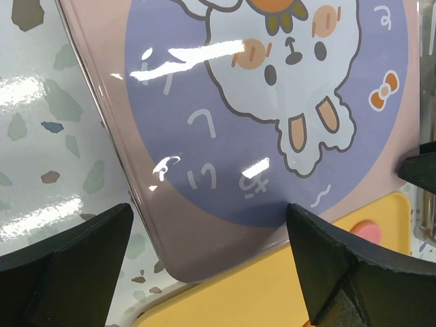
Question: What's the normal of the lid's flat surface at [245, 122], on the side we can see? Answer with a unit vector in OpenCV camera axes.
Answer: x=0.34, y=0.20, z=-0.92

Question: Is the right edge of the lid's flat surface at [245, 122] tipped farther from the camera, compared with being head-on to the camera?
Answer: yep

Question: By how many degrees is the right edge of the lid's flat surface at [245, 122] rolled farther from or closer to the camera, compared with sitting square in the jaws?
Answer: 20 degrees farther from the camera

